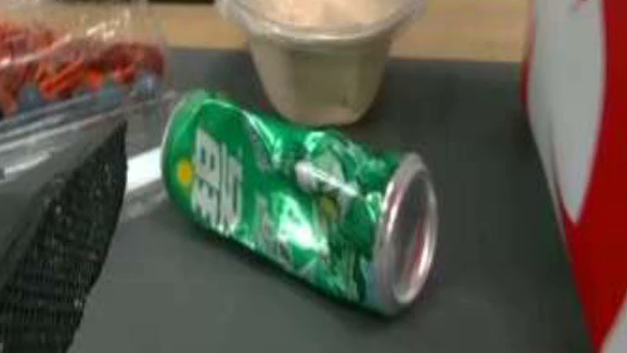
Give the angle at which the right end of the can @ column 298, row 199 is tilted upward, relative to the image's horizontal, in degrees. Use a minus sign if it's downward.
-24
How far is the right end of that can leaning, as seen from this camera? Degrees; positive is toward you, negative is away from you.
34
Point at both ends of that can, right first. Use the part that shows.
column 433, row 259 and column 163, row 138
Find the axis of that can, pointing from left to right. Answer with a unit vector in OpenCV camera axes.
(0.82, 0.26, -0.52)
